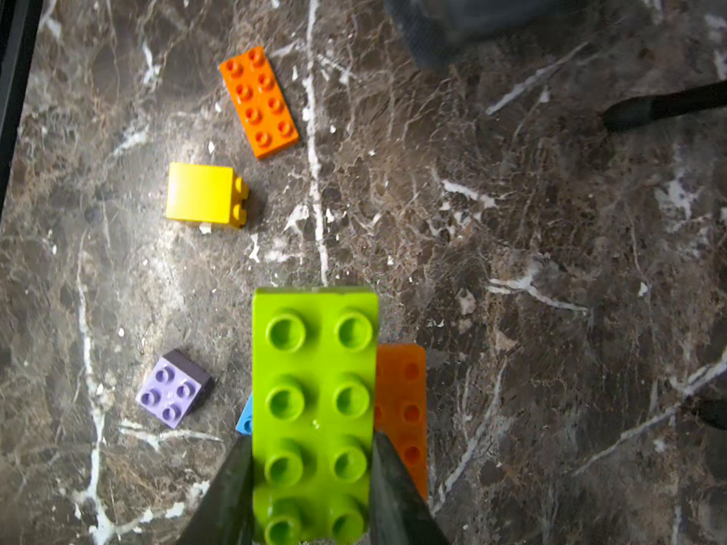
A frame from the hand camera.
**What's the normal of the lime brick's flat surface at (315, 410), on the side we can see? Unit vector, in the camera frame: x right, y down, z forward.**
[0.27, 0.09, -0.96]

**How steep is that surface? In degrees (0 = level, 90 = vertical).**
7 degrees

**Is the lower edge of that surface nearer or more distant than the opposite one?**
more distant

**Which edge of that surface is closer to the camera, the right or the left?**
the left edge

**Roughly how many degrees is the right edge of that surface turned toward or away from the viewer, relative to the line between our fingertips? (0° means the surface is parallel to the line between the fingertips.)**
away from the viewer by 6 degrees

